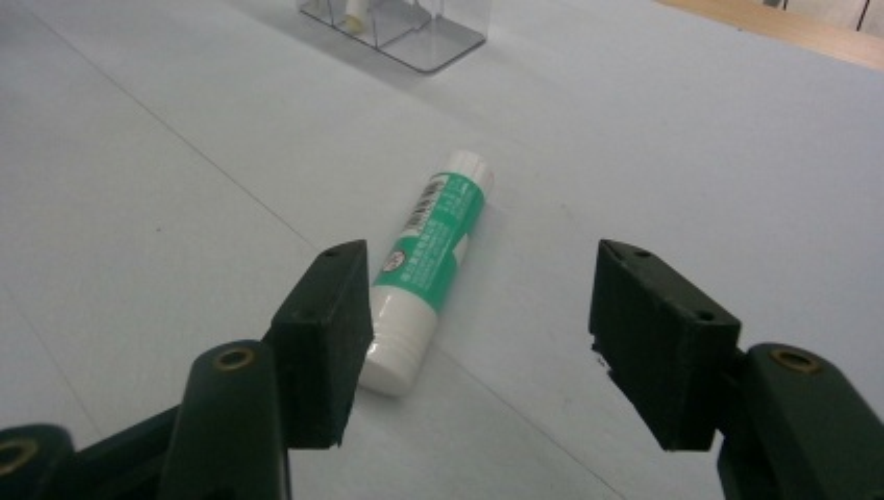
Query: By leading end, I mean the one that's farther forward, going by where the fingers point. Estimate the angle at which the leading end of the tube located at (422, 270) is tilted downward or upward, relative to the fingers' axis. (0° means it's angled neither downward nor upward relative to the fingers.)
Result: up by 36°
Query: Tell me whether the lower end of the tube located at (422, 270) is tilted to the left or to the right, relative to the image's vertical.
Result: left
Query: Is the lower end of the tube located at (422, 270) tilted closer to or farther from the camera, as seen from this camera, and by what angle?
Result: closer by 34°
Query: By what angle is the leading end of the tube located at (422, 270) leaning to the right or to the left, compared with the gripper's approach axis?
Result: right by 22°
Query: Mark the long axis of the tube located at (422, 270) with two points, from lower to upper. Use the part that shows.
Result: (372, 391) and (470, 152)
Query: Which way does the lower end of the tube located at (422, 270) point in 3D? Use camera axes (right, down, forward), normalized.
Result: (-0.30, 0.77, -0.56)
